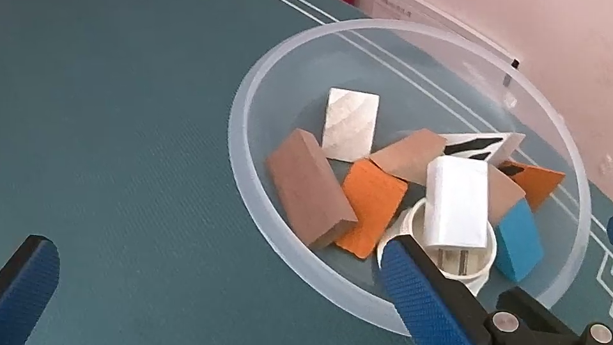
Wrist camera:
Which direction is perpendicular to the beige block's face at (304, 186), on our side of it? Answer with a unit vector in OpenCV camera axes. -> [-0.55, -0.31, -0.78]
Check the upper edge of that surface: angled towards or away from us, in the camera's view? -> away
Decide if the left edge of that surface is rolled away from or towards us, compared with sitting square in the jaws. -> away
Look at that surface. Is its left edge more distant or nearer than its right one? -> more distant
